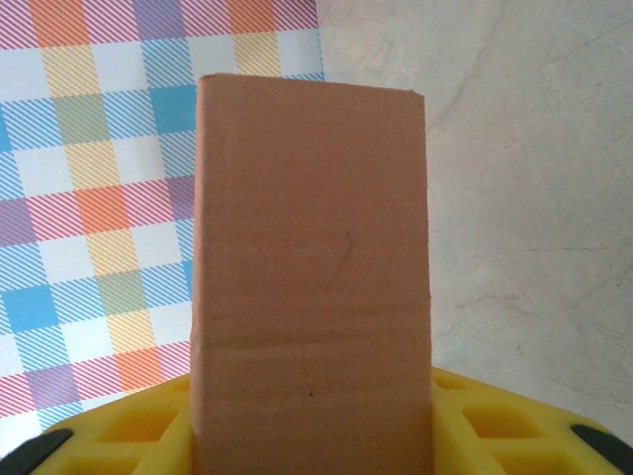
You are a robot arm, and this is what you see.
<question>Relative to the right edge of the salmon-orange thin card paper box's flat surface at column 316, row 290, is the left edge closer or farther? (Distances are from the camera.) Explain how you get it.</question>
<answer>Normal (right, down, forward): (0.18, -0.06, -0.98)
Result: Closer</answer>
